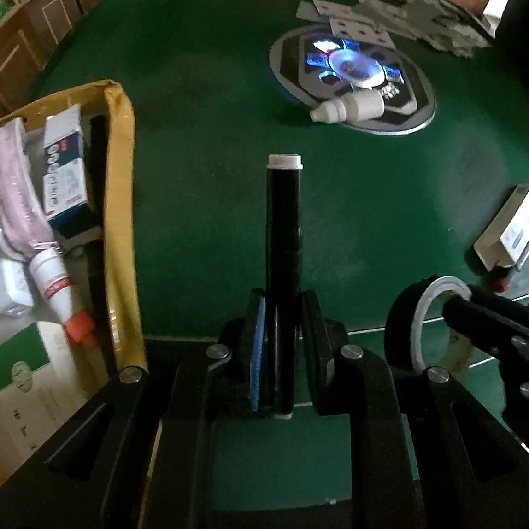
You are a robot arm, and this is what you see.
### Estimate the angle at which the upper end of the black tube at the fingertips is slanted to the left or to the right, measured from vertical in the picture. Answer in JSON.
{"direction": "right", "degrees": 1}

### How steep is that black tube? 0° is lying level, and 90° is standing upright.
26 deg

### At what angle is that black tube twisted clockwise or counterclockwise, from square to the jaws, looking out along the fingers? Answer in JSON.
{"direction": "CW", "degrees": 1}

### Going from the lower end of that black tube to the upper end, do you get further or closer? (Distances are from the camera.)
closer

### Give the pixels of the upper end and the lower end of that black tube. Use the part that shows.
[285, 155] and [280, 416]

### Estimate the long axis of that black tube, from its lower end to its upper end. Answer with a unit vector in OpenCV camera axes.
(0.01, -0.97, -0.22)

